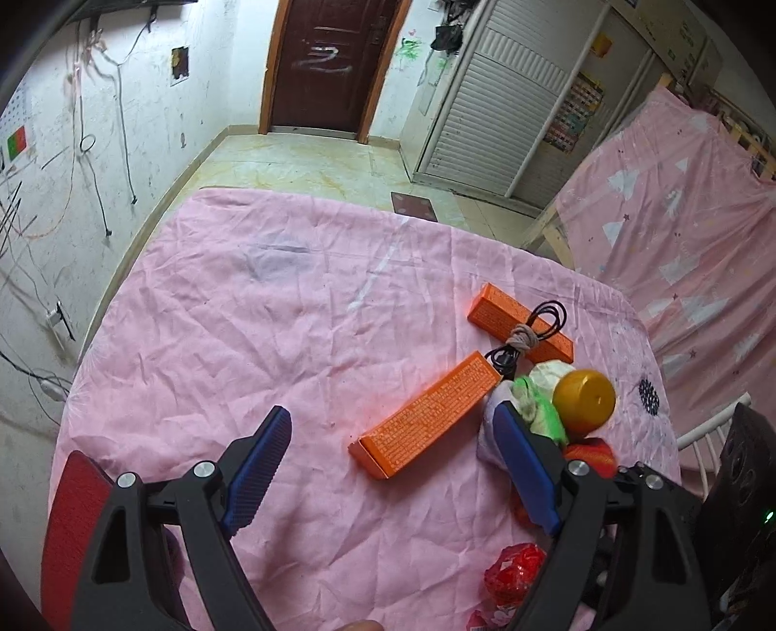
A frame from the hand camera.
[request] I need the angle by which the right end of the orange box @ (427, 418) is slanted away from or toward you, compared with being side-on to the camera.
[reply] 31° away
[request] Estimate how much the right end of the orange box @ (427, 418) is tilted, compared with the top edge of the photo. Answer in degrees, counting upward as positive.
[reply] 39
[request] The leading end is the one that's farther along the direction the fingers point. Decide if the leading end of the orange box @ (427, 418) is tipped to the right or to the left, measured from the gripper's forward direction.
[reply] Right
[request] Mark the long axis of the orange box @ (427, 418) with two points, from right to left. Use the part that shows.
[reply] (490, 363) and (361, 469)
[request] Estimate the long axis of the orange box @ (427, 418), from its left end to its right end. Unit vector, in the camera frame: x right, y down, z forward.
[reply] (0.75, -0.39, 0.54)
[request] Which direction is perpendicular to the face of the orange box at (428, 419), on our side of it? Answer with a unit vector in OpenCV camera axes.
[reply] (0.27, -0.57, -0.78)
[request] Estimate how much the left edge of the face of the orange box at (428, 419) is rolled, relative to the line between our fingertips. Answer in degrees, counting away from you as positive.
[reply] -15
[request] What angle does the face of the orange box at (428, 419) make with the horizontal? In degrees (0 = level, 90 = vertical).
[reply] 1°
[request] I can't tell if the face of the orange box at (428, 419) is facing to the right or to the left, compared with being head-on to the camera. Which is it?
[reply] Right
